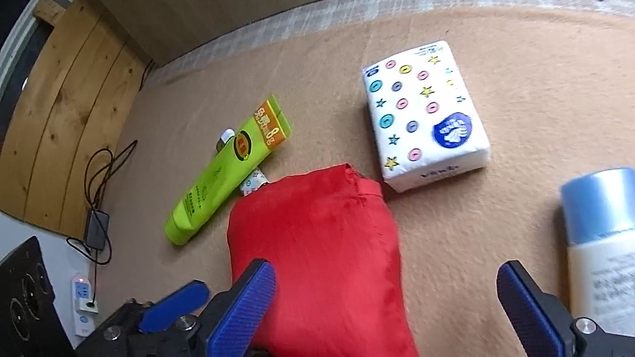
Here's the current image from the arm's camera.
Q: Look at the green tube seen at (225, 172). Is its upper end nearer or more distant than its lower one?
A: Nearer
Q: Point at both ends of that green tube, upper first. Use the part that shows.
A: (285, 108) and (171, 241)
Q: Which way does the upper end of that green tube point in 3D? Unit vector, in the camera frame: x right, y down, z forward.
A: (0.71, -0.66, -0.25)
